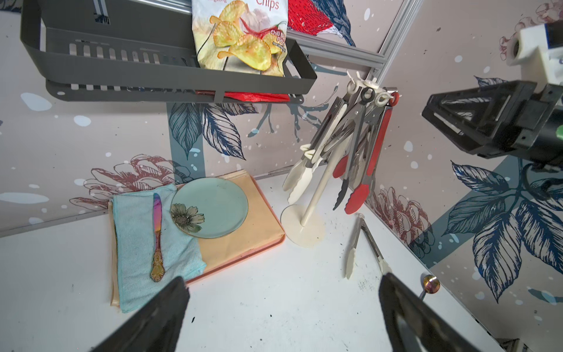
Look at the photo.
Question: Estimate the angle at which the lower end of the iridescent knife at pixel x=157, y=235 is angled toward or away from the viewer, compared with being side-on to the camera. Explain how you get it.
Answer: Ends: lower x=158, y=281; upper x=157, y=193
Axis, upper to lower (right, down, forward): [0.41, 0.66, -0.63]
Result: 36° toward

